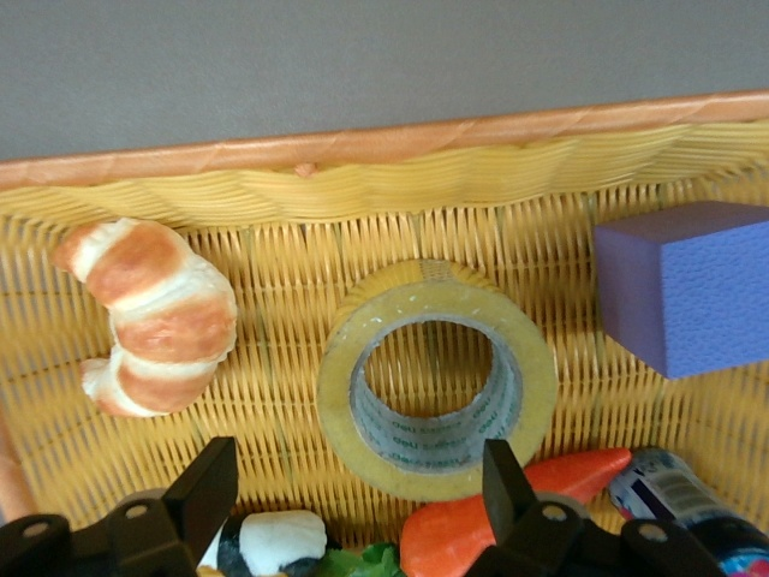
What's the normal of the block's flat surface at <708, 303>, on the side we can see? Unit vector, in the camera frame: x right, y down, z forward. [-0.02, 0.24, -0.97]
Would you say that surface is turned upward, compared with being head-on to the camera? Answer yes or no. no
